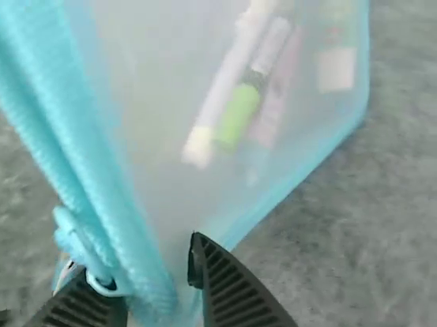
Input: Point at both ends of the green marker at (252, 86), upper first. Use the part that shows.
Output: (285, 18) and (223, 147)
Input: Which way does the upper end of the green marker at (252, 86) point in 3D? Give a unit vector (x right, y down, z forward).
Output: (0.41, -0.86, 0.31)
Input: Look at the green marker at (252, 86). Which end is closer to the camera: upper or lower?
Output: Lower.
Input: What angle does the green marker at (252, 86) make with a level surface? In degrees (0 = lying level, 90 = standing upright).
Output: 8 degrees.
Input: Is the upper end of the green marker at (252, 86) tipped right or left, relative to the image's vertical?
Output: Right.
